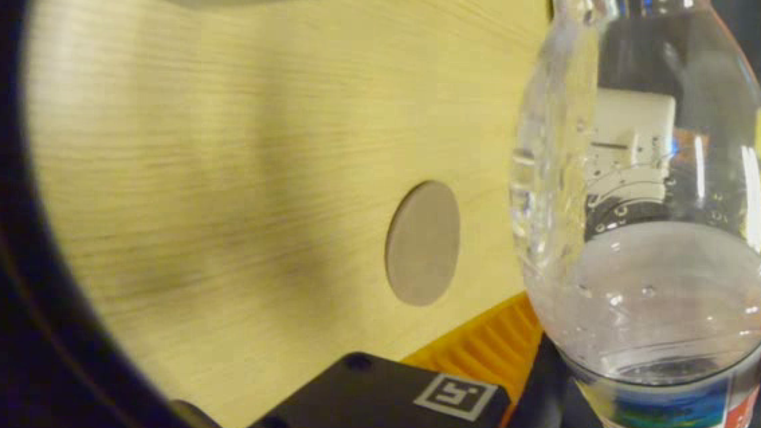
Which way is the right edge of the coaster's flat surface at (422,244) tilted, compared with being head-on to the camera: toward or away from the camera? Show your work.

Normal (right, down, forward): [0.74, 0.20, -0.64]
Result: Away.

